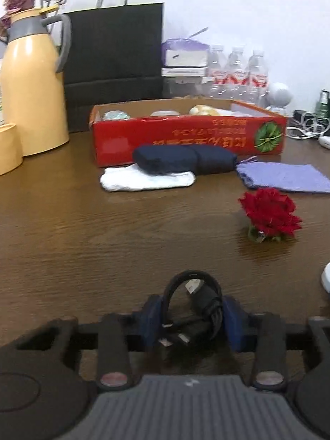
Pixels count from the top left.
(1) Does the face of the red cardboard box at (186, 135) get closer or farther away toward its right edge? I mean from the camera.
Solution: farther away
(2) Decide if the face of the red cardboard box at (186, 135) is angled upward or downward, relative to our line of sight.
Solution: downward
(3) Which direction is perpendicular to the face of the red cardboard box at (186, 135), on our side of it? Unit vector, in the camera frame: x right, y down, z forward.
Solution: x=0.22, y=0.55, z=-0.80
